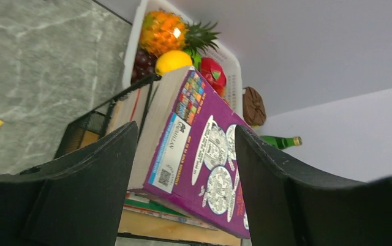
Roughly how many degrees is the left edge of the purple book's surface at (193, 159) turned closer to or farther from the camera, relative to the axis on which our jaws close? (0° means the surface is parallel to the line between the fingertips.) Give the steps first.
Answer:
Normal (right, down, forward): x=0.79, y=-0.06, z=-0.61
Line between the fingertips: x=1.00, y=0.01, z=0.00
Result: 52 degrees closer
